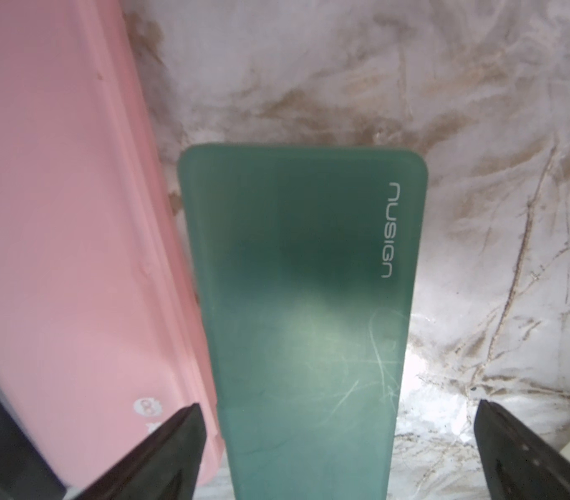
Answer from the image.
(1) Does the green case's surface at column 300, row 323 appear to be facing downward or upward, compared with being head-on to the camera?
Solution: Downward.
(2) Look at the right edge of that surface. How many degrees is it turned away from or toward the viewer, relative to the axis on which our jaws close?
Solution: Away from the viewer by 2 deg.
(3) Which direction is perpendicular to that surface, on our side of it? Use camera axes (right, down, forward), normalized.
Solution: [-0.14, 0.36, -0.92]
